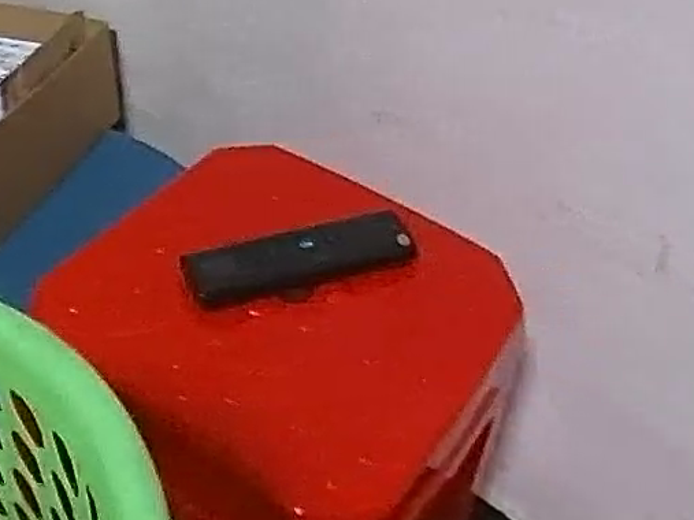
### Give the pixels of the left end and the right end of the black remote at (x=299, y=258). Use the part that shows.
(x=184, y=284) and (x=412, y=233)

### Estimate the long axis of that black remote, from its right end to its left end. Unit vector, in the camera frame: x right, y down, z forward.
x=-0.88, y=0.20, z=-0.42

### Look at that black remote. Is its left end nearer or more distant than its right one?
nearer

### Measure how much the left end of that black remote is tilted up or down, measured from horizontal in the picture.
down by 13 deg

